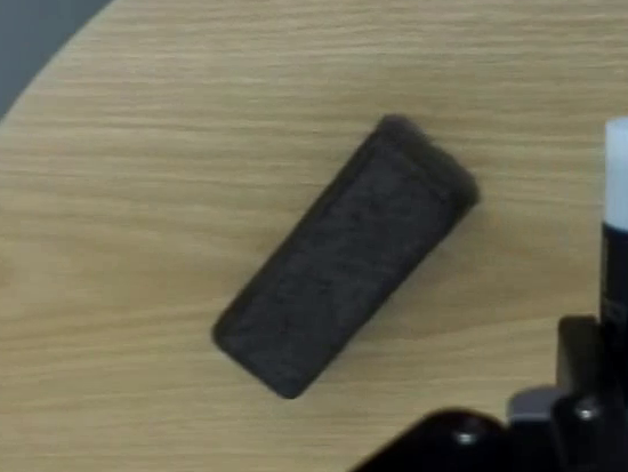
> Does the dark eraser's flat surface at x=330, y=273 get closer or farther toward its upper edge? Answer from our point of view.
Closer.
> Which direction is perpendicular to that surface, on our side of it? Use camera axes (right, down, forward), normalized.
x=-0.32, y=0.30, z=-0.90
